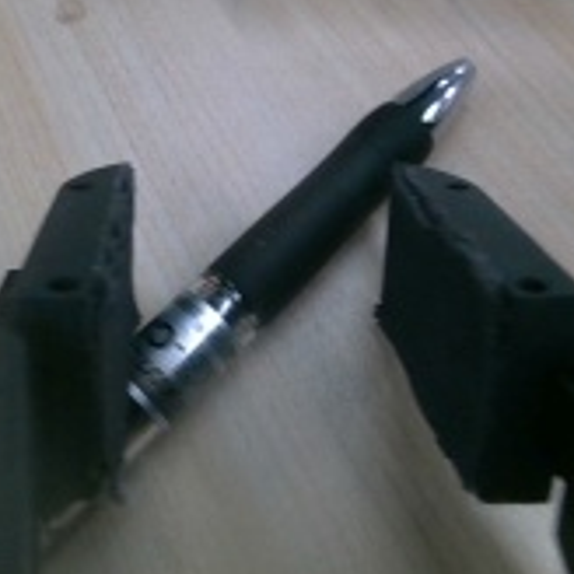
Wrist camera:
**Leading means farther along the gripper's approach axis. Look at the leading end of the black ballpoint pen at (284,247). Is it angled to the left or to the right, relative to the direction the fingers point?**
Right

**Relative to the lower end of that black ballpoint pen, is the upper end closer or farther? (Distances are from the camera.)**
Farther

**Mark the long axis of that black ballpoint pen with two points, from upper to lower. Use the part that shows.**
(470,60) and (101,432)

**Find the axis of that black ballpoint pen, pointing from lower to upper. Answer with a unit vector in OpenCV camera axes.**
x=0.66, y=-0.68, z=0.31

